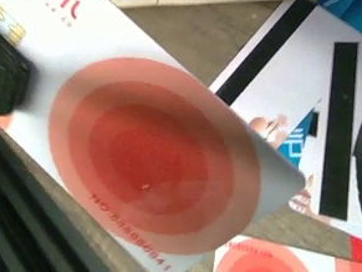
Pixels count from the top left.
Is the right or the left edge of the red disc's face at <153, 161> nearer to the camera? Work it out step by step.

Normal (right, down, forward): [-0.29, 0.55, -0.79]
Result: right

